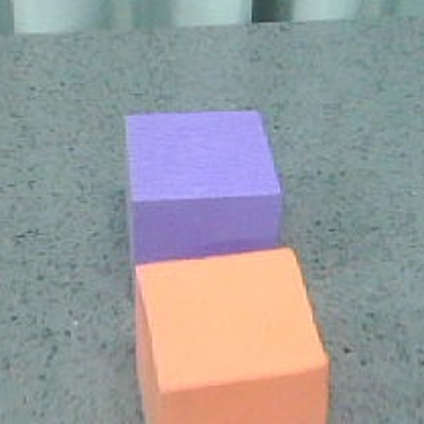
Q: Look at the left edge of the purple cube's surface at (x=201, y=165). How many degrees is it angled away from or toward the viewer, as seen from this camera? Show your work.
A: Normal (right, down, forward): [0.04, -0.76, -0.65]
Result: 3 deg toward.
